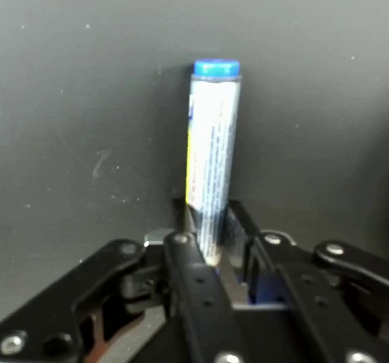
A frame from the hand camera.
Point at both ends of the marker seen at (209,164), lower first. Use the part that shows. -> (203,265) and (215,59)
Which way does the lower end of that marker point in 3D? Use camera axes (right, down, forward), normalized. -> [-0.04, 0.92, 0.38]
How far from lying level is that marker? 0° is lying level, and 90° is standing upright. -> 2 degrees
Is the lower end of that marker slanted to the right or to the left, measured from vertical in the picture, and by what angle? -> left by 3 degrees
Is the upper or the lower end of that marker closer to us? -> upper
